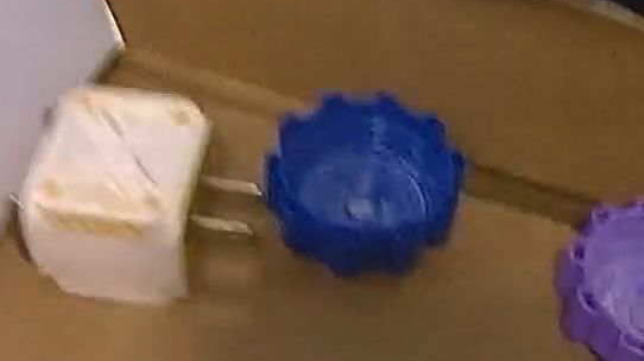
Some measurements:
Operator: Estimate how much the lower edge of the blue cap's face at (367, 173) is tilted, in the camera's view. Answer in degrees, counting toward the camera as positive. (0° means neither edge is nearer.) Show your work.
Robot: Normal (right, down, forward): [0.01, -0.59, -0.81]
Result: 37
